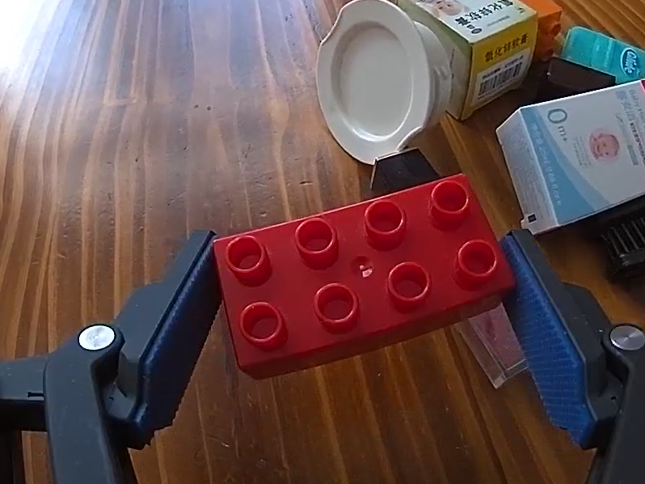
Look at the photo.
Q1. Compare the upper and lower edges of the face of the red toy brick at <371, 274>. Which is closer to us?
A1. The lower edge.

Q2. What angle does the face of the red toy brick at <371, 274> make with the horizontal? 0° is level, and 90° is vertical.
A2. 8 deg.

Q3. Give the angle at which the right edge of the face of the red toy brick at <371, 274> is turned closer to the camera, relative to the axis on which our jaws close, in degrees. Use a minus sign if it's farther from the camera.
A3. 1

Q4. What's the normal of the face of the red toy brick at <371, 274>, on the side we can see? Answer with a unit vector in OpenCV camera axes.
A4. [-0.06, -0.38, -0.92]

